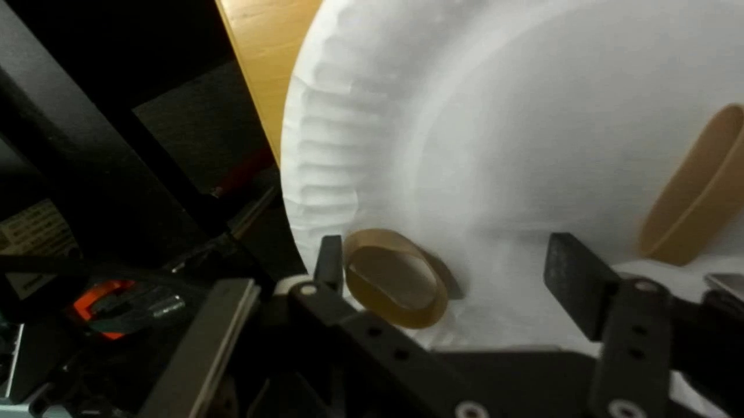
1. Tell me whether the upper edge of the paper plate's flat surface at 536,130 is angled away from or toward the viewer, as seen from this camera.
Toward
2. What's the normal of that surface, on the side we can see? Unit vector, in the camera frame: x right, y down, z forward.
[-0.15, 0.52, -0.84]
